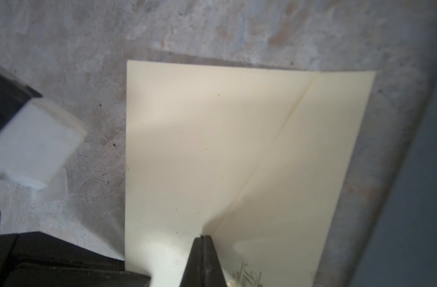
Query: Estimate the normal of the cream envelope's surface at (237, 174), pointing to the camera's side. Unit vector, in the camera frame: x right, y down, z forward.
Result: [-0.31, 0.07, -0.95]
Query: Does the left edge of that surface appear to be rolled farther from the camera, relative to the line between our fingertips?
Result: yes
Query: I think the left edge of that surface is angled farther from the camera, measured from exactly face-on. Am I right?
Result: yes
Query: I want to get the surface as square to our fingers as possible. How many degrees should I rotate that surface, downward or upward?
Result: turn it 19° down
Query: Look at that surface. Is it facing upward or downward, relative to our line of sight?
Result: down
